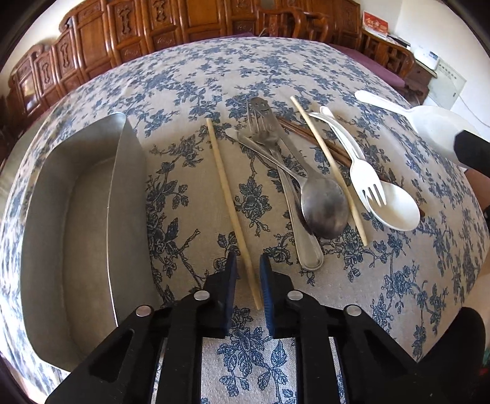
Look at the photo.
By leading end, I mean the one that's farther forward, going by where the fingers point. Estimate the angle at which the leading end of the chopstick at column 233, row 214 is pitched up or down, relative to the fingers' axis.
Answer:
up by 49 degrees
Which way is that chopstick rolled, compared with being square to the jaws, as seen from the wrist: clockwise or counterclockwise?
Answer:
counterclockwise
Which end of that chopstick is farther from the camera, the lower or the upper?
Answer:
upper
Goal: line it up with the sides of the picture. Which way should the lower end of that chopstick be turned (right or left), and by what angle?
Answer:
turn it left by 16 degrees
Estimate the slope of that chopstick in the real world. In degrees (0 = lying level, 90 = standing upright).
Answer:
1 degree
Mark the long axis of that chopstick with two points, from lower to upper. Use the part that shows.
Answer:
column 261, row 309 and column 207, row 118
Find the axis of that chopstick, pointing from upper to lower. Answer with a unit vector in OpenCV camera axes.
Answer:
x=0.27, y=0.85, z=-0.46
